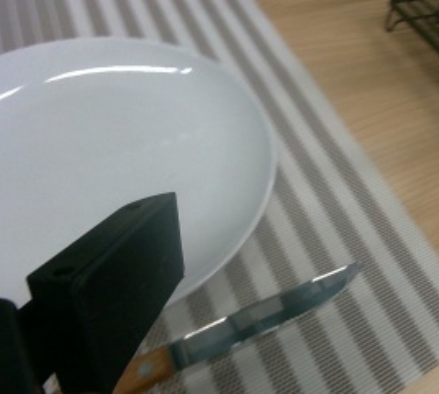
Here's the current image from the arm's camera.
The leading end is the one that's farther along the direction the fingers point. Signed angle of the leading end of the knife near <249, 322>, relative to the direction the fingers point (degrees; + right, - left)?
62
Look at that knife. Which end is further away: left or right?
right
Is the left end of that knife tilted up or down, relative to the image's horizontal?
down
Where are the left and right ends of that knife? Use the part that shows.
<112, 386> and <361, 270>
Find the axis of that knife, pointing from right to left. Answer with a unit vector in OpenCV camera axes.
[-0.94, 0.30, -0.16]
